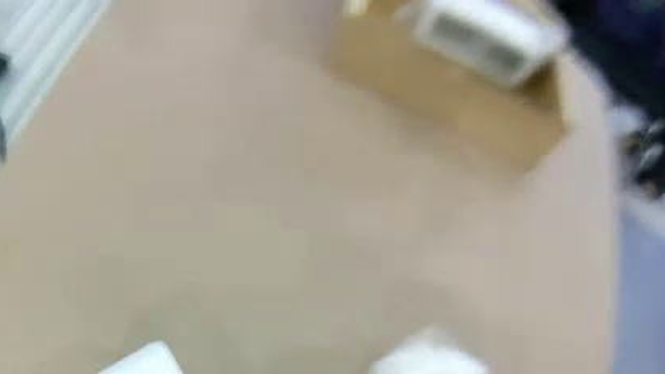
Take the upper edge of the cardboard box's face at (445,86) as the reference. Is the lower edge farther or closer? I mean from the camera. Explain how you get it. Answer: Normal (right, down, forward): (-0.25, 0.77, -0.59)
Result: Farther
